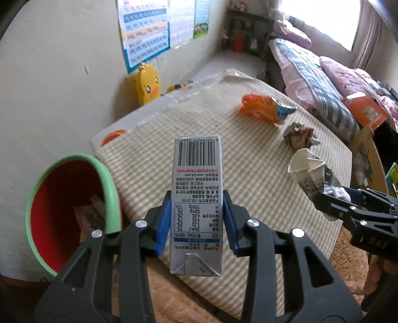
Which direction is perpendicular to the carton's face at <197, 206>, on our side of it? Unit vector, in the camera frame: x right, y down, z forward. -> [-0.06, -0.37, -0.93]
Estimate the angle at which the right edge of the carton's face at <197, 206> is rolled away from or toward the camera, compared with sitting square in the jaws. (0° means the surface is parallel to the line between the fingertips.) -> 5° toward
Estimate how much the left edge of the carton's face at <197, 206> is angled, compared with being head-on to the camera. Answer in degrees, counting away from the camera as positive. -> 4
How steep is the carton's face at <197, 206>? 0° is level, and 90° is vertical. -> 12°
